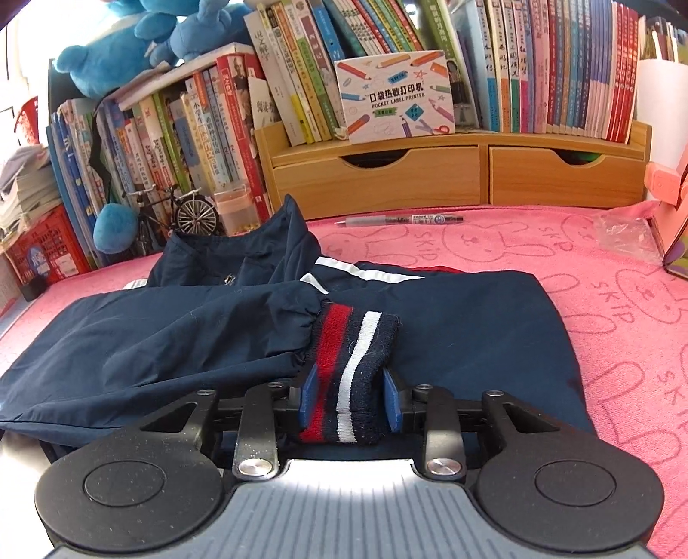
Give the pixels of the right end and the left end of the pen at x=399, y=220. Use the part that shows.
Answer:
x=463, y=219 and x=335, y=223
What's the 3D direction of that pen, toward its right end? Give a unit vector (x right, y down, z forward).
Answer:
[0.95, 0.00, -0.31]
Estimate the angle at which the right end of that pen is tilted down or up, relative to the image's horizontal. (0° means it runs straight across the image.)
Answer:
Up by 2°.
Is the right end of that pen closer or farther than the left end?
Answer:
Closer.
